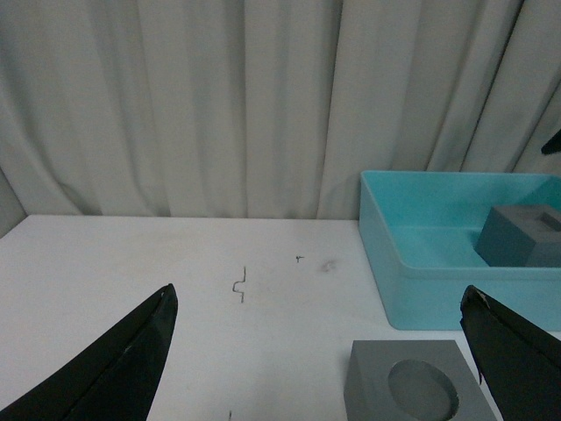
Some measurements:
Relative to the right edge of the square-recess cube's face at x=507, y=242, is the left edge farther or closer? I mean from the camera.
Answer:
farther
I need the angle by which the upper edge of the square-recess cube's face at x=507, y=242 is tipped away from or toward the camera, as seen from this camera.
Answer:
toward the camera by 4 degrees
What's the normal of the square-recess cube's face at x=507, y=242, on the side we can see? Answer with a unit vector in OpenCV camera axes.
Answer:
(-1.00, 0.01, -0.03)
